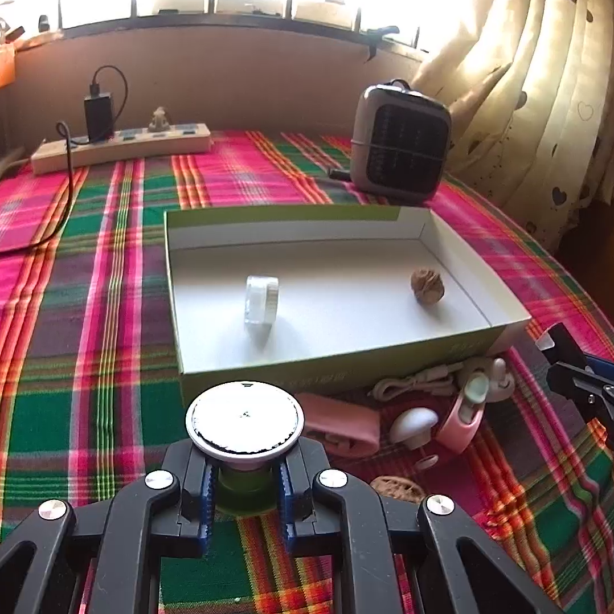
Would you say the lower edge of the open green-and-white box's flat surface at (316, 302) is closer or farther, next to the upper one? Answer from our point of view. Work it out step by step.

Normal (right, down, forward): (0.19, -0.72, -0.67)
Result: Closer.

